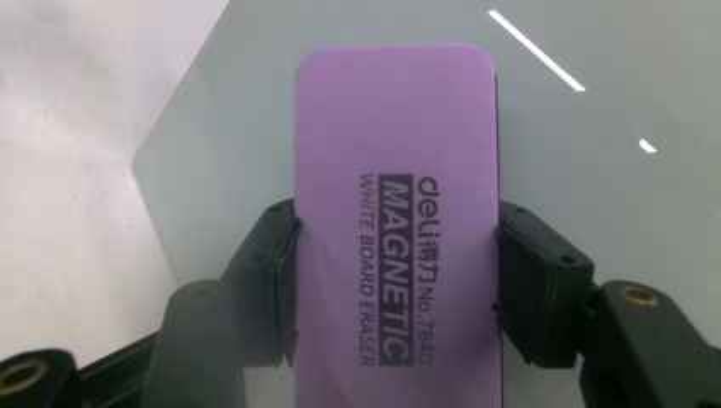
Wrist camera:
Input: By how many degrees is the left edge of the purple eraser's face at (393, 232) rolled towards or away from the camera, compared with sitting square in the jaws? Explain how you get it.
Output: Normal (right, down, forward): [-0.11, -0.01, -0.99]
Line between the fingertips: [1.00, 0.01, 0.01]
Result: 7° away
